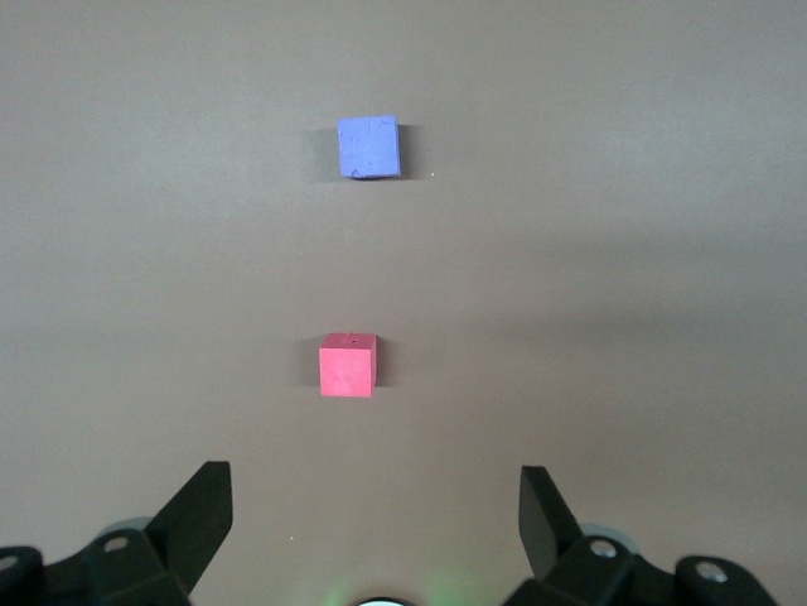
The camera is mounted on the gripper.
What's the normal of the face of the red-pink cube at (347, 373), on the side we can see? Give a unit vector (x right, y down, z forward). x=-0.08, y=0.24, z=-0.97
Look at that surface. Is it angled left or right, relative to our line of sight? Left
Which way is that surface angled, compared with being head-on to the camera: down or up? Down
